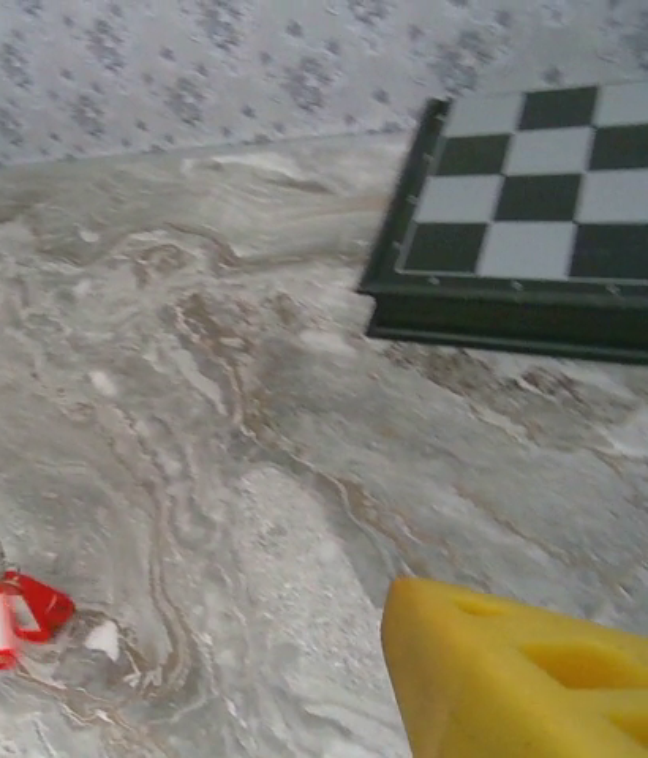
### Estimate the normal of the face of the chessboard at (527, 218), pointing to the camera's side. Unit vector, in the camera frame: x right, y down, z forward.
x=-0.17, y=-0.58, z=-0.80

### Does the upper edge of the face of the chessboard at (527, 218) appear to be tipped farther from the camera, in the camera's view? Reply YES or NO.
YES

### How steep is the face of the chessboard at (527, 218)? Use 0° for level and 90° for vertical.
0 deg

